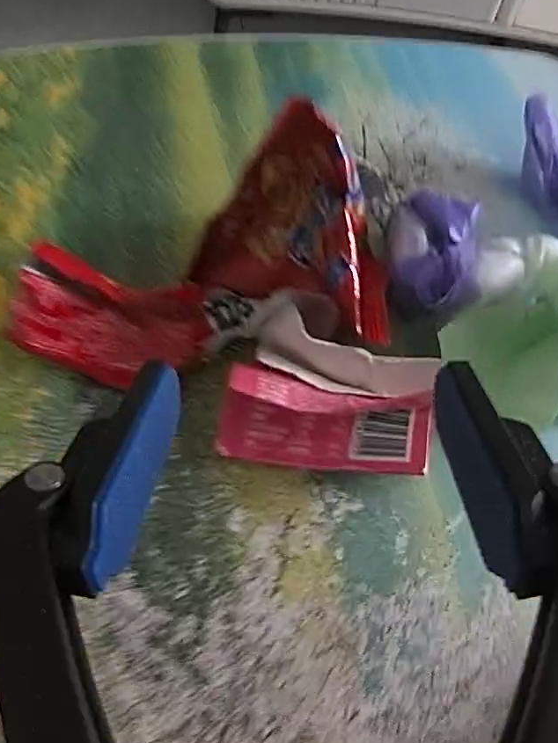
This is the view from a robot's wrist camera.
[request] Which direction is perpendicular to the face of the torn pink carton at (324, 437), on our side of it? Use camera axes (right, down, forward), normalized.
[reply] x=-0.08, y=0.05, z=-1.00
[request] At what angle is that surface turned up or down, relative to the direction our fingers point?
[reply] 28° up
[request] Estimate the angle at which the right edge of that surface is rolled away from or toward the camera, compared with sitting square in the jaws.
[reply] 2° toward
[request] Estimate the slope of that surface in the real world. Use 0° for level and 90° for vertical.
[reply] 28°
